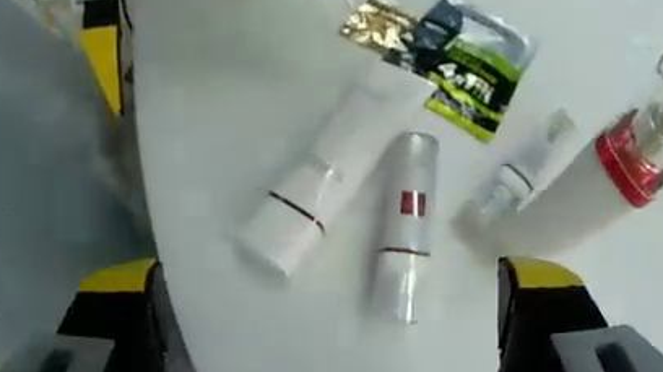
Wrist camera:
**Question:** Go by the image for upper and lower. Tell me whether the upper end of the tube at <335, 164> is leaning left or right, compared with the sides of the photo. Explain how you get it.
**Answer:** Ends: upper <408, 64>; lower <260, 261>
Result: Right

